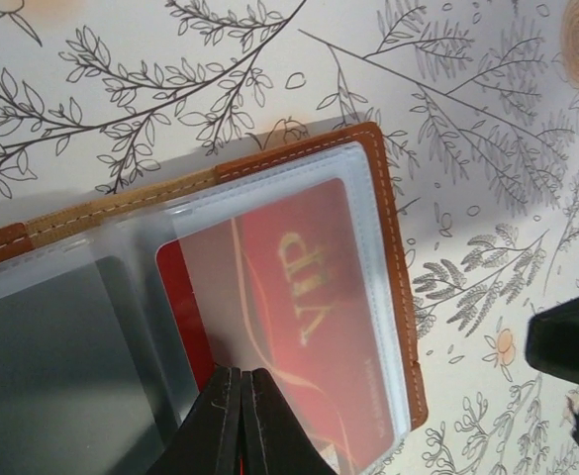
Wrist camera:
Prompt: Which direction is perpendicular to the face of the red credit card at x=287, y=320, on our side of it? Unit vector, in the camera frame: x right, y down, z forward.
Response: (0.60, 0.08, -0.80)

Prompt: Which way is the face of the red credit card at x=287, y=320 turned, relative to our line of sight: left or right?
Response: right

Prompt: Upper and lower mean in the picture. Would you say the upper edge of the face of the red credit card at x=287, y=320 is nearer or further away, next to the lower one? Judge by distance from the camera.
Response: nearer

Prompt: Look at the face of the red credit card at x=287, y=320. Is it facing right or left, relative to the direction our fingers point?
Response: right

